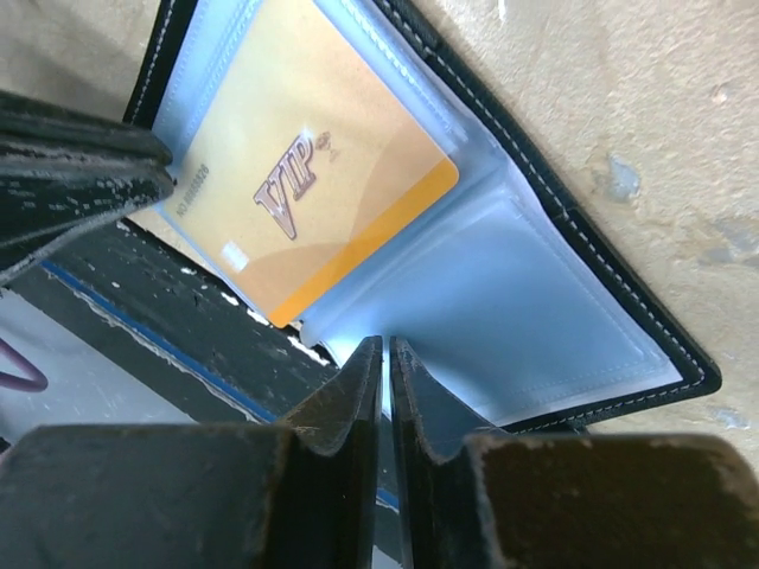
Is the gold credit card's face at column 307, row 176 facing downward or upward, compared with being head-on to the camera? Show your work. Normal (right, down, forward): x=-0.45, y=0.51, z=-0.73
Result: down
